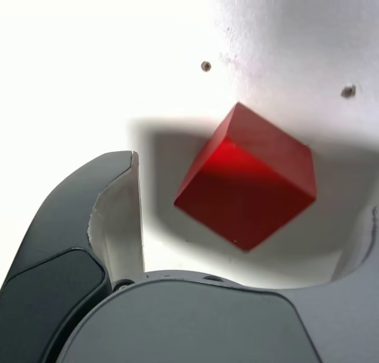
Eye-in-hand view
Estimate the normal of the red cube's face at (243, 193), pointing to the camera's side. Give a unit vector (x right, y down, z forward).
[-0.25, 0.49, -0.83]
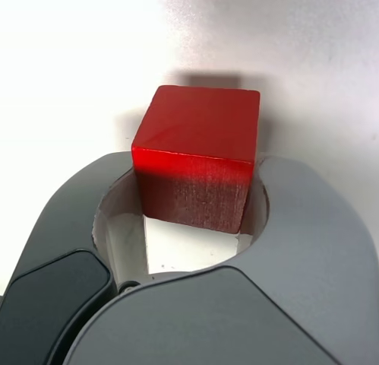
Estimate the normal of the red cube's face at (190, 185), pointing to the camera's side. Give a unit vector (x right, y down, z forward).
[-0.18, 0.61, -0.77]
